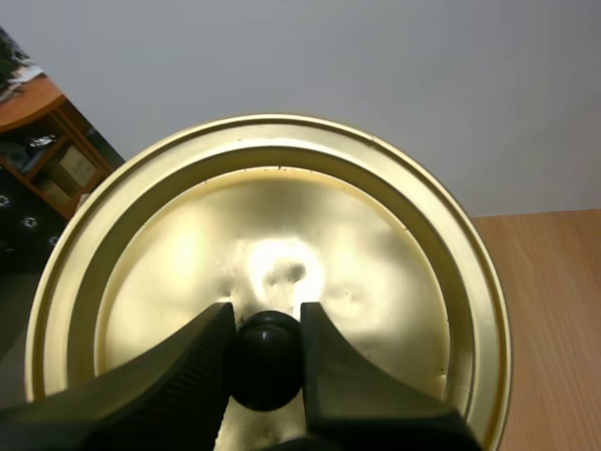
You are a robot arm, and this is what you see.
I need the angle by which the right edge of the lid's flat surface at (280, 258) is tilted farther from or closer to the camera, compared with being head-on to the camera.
Closer to the camera by 5 deg
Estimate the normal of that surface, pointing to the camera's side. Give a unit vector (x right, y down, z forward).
(-0.03, -0.21, -0.98)
